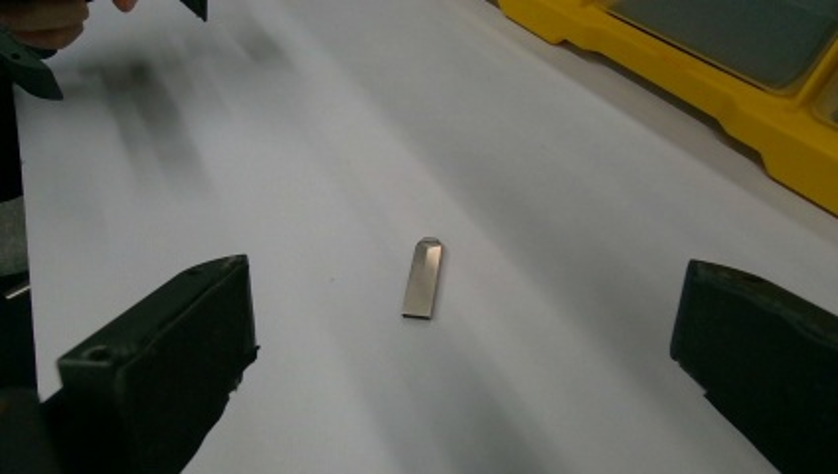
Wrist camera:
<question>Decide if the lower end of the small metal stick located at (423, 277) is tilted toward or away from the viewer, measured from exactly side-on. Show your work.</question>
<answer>Ends: lower (416, 319); upper (431, 237)
Axis, upper to lower (right, down, forward): (-0.17, 0.82, -0.54)
Result: Toward.</answer>
